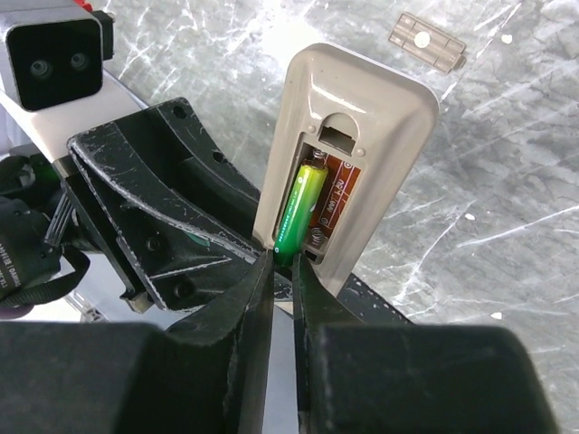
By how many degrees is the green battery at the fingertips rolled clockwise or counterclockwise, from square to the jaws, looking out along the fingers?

CW by 17°

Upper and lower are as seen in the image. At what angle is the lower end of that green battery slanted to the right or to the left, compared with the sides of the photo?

Left by 20°

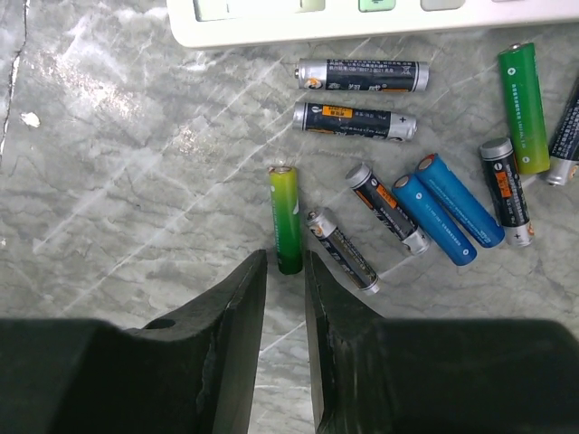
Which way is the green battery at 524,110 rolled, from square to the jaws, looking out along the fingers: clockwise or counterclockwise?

CCW

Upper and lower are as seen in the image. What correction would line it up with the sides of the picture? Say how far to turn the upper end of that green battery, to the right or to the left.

Turn it right by 9°

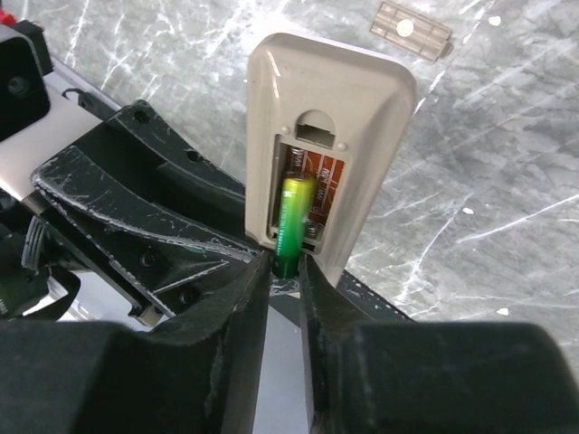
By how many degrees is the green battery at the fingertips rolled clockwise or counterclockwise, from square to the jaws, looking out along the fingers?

CW by 10°

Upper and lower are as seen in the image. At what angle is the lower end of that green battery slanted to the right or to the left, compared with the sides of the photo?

Left by 11°

